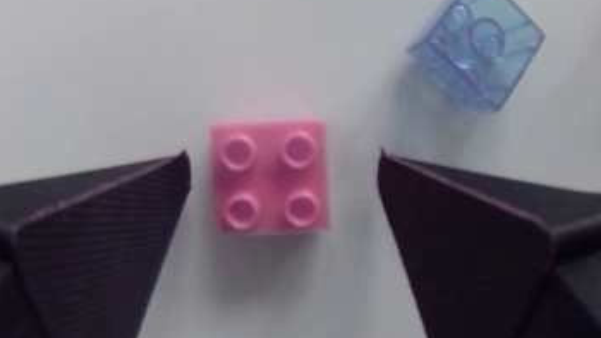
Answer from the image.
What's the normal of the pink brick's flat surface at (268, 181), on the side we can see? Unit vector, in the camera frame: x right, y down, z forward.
[0.05, 0.12, -0.99]
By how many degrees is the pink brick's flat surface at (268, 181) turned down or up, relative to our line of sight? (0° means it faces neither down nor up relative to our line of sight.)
9 deg down
